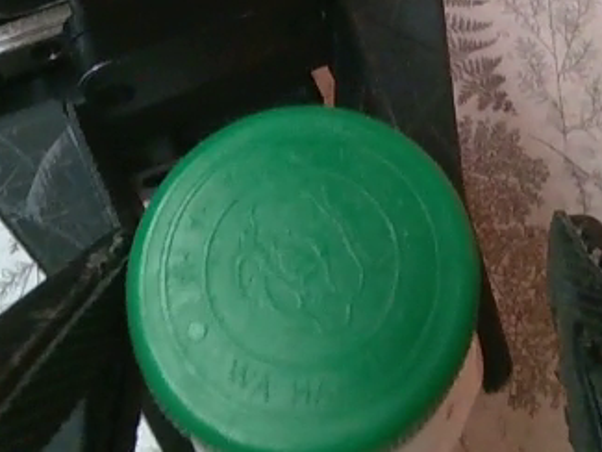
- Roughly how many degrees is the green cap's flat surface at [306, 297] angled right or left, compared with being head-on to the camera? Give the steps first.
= Normal (right, down, forward): x=-0.04, y=-0.21, z=-0.98
Result: 2 degrees left.
